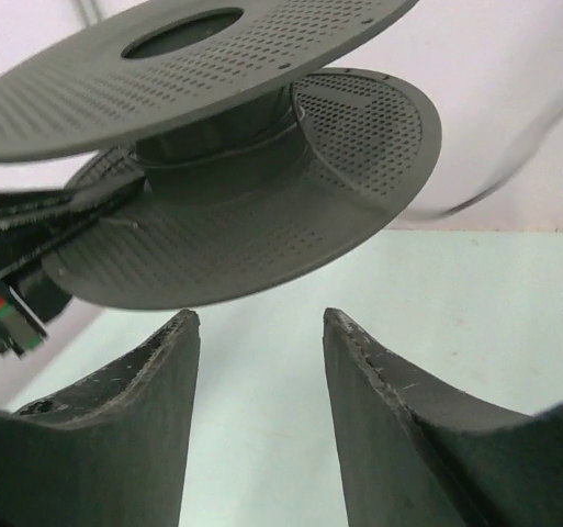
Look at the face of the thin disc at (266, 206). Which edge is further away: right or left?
the left edge

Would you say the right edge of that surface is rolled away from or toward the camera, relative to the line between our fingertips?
toward the camera

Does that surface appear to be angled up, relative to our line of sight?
yes

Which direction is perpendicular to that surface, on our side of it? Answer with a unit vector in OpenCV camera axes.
[-0.24, -0.72, -0.65]

